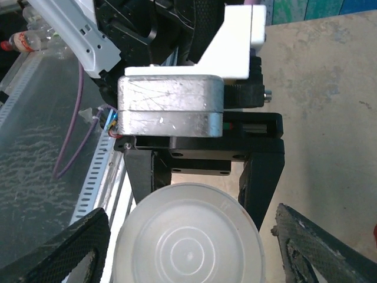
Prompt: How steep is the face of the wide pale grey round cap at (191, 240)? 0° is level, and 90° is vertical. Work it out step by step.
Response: Normal (right, down, forward): x=-0.11, y=-0.32, z=-0.94
Up: x=-0.24, y=-0.49, z=-0.84
Result: 14°

